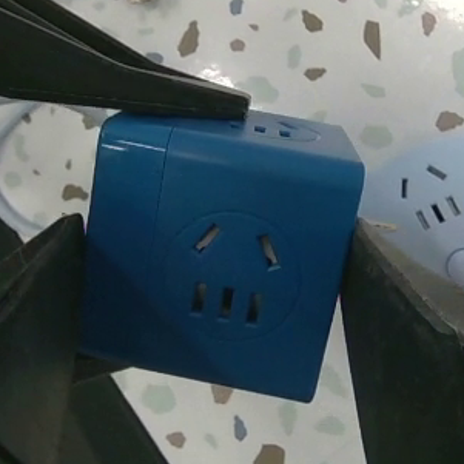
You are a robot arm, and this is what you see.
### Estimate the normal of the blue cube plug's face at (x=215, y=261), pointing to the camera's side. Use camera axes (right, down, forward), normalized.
(-0.05, 0.30, -0.95)

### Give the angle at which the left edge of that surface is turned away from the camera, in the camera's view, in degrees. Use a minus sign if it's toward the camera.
5

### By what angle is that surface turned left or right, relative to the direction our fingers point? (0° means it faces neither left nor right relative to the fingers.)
5° left

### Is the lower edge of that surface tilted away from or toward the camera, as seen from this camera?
away from the camera

